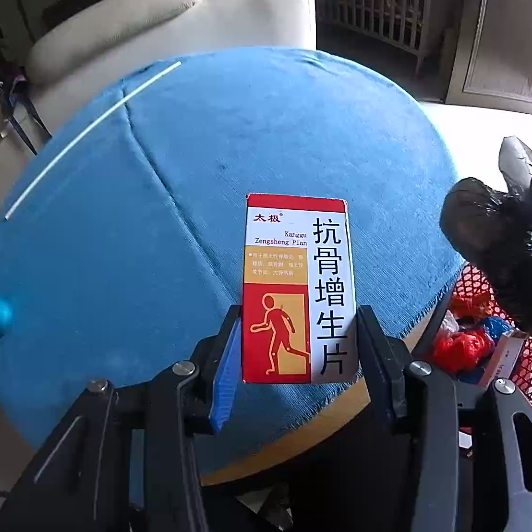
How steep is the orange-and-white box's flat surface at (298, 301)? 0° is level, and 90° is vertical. 14 degrees
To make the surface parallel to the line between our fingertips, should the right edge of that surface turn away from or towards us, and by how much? turn it 6 degrees towards us
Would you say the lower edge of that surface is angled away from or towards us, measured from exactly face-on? towards us
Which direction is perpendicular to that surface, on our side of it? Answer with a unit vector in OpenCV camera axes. x=0.02, y=-0.32, z=-0.95
